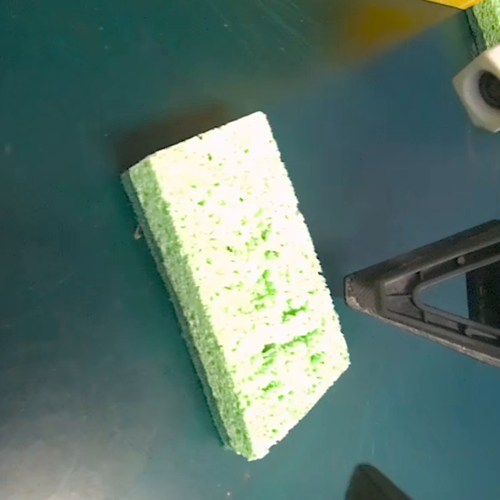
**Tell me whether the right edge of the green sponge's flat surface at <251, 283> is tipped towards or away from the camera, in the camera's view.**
Away.

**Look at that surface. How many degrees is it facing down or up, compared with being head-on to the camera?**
3 deg up.

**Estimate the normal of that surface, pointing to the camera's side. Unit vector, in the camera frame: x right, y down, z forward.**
(0.71, -0.09, -0.70)

